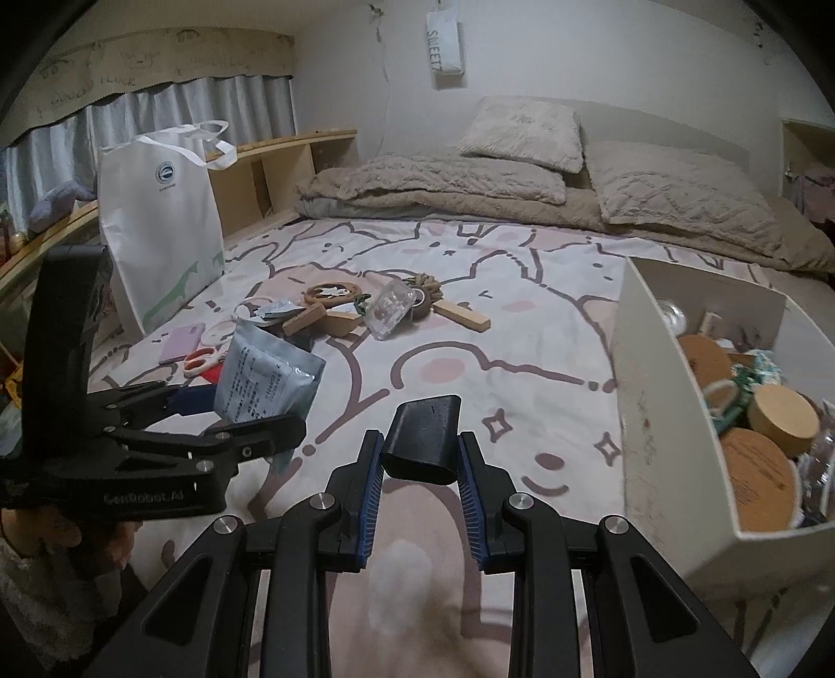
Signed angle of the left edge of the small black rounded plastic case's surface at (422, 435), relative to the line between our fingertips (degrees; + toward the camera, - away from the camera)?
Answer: -4
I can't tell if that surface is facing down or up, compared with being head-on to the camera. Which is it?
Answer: Up.
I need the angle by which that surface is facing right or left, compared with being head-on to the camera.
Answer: 3 deg left.
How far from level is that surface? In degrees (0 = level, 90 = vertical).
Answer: 13 deg.
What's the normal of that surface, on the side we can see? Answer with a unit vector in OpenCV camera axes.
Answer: (-0.06, -0.69, -0.72)
